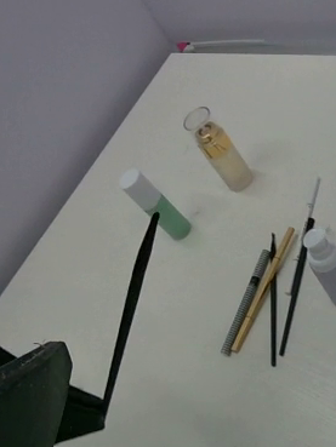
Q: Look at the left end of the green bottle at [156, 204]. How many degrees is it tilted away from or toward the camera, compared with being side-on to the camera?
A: Toward the camera by 36 deg
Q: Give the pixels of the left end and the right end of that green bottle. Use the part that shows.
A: [124, 174] and [188, 234]
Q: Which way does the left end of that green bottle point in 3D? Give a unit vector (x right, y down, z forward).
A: [-0.57, -0.53, -0.62]
